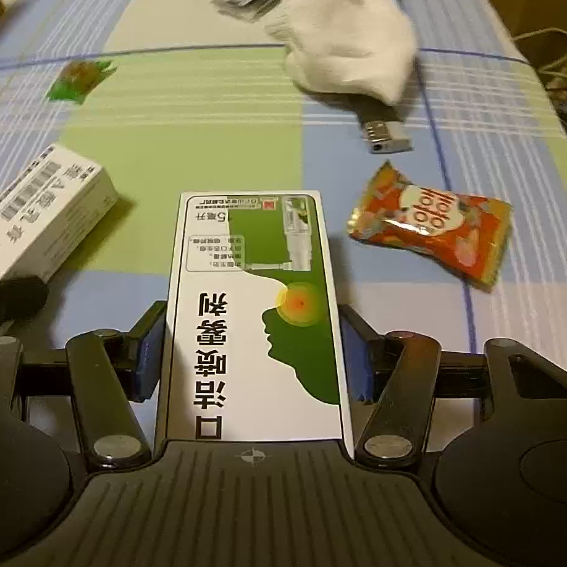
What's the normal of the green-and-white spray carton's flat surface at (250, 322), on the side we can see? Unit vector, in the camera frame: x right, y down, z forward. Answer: [0.04, -0.56, -0.83]
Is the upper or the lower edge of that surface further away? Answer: The upper edge.
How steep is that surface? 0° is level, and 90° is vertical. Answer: 9°.
